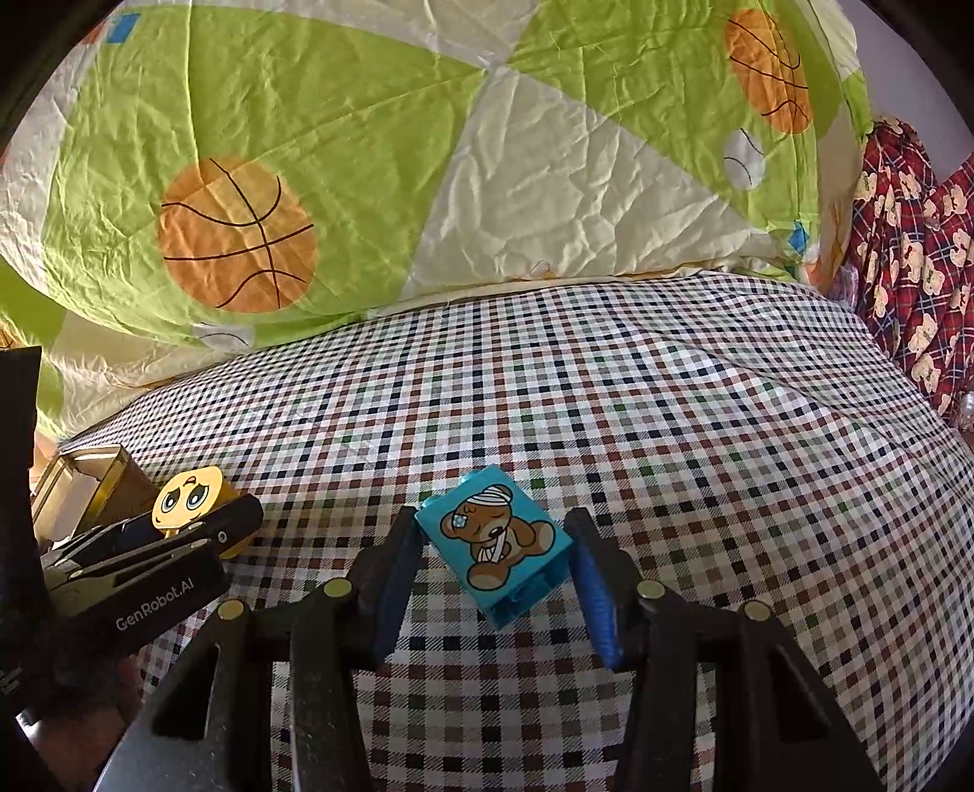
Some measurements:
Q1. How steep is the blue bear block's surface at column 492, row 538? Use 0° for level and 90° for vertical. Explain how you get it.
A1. Normal (right, down, forward): [-0.13, -0.75, -0.64]
Up: [-0.14, -0.77, -0.63]
Result: 1 degree

